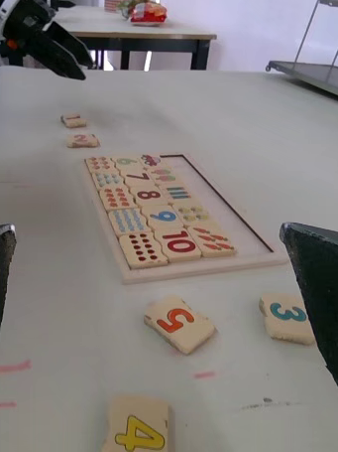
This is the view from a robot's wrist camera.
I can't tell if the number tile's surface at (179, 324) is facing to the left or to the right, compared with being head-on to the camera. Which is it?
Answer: to the right
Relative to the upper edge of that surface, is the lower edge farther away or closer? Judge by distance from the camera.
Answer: closer
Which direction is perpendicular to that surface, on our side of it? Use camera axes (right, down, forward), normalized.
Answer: [0.13, -0.85, -0.50]
